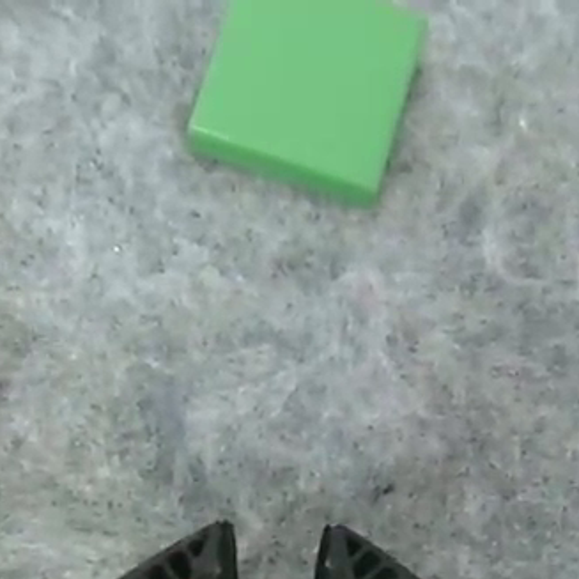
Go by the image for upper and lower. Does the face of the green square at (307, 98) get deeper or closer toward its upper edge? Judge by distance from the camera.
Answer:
Deeper
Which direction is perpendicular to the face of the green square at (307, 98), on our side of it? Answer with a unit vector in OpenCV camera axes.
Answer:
x=0.11, y=-0.20, z=-0.97
